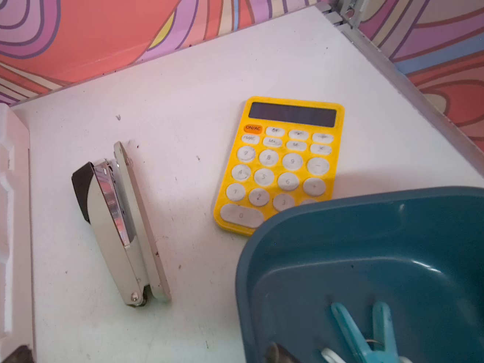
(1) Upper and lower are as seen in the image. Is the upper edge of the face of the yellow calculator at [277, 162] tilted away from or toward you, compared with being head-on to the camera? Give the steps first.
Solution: Normal (right, down, forward): (0.08, -0.53, -0.84)
Result: Away
